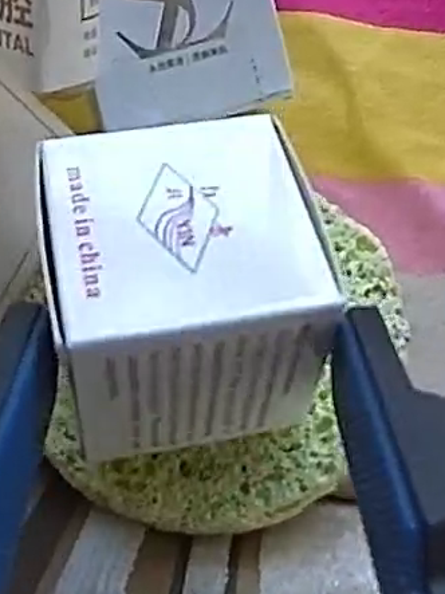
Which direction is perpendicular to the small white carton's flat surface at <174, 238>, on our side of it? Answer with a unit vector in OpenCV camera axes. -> [0.06, -0.56, -0.83]
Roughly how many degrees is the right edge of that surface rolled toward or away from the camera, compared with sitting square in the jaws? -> 2° away from the camera
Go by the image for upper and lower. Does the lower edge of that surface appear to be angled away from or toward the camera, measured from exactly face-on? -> toward the camera
